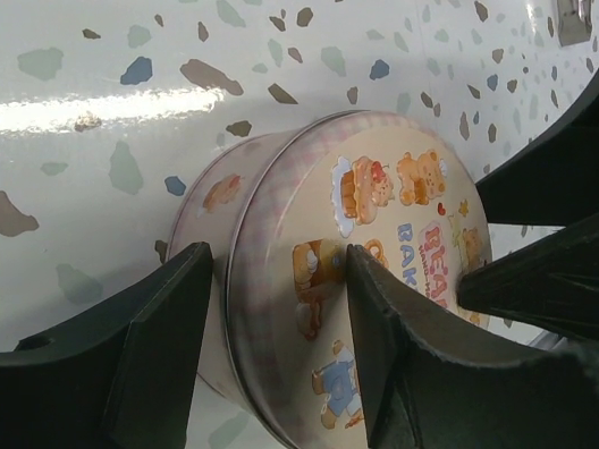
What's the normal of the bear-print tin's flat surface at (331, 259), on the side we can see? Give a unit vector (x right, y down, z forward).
[0.60, 0.03, -0.80]
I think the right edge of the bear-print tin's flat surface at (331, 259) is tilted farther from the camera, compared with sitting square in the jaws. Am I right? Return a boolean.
true
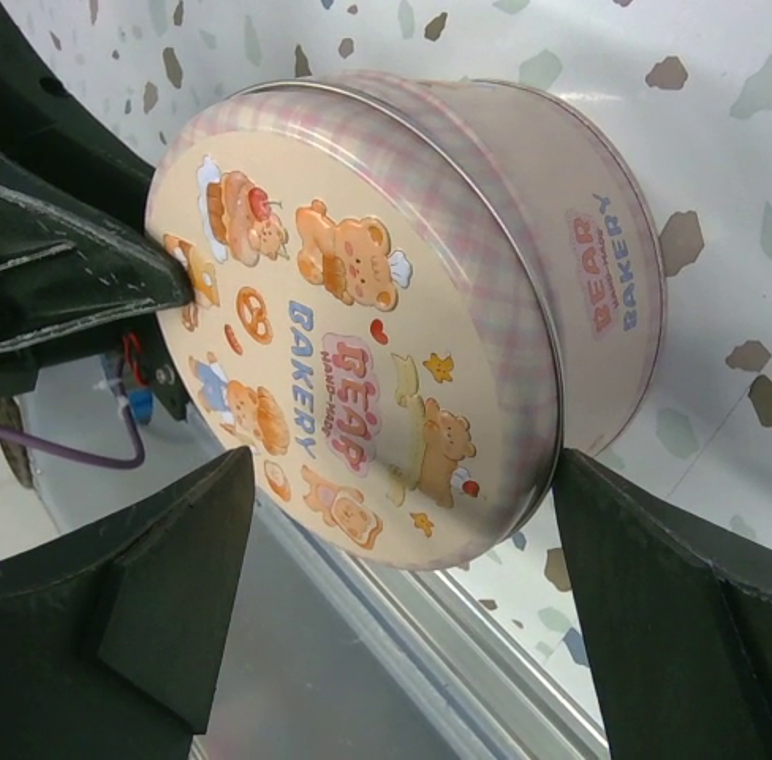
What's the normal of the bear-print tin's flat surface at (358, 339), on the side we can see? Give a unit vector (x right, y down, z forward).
[-0.65, 0.41, -0.65]
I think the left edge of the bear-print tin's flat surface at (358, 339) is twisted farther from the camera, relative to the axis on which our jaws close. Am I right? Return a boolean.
true
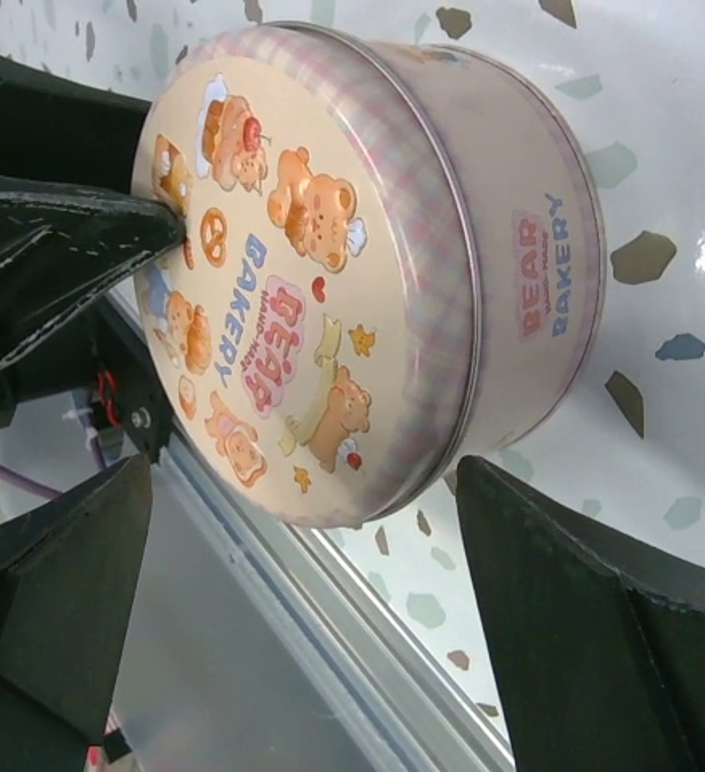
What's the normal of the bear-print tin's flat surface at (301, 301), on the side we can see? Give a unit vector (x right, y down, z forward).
[-0.71, 0.26, -0.66]
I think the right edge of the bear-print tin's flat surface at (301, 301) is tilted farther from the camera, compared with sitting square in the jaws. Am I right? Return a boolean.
false
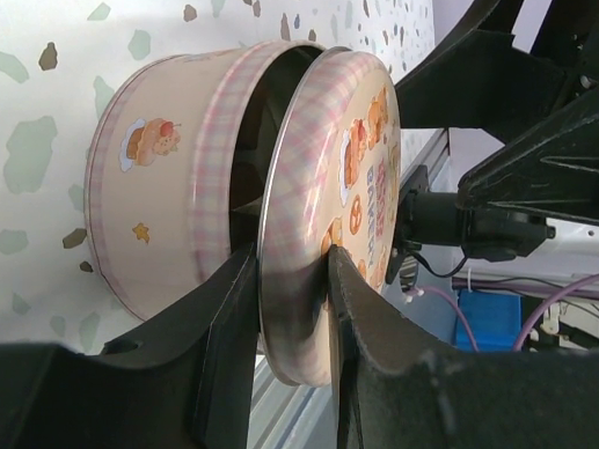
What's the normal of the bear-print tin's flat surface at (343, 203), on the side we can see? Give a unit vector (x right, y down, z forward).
[0.89, 0.18, -0.41]
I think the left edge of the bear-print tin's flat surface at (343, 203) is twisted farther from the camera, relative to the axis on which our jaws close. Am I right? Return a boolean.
false
